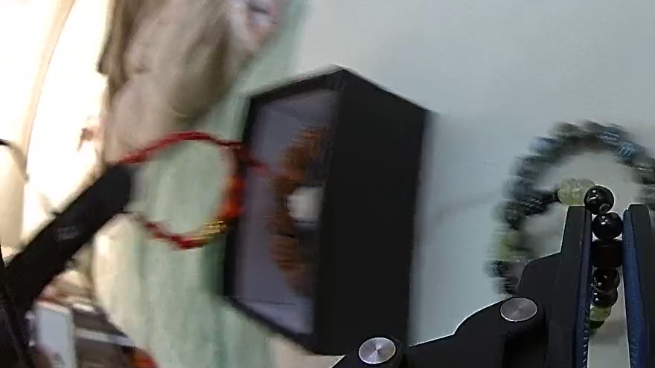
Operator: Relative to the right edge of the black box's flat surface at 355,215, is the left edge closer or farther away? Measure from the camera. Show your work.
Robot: Normal (right, down, forward): x=0.55, y=0.00, z=-0.84
Result: Closer
